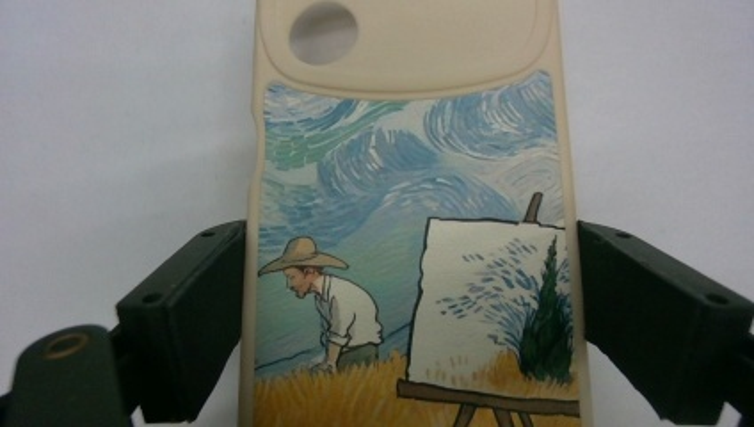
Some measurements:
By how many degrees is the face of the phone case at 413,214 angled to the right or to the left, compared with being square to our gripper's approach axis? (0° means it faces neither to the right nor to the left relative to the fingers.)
1° left

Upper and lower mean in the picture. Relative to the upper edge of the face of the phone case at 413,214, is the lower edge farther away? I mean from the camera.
no

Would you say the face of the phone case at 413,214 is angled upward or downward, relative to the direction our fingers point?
up

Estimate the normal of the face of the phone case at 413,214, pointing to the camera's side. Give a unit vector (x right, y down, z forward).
[-0.02, -0.17, -0.99]

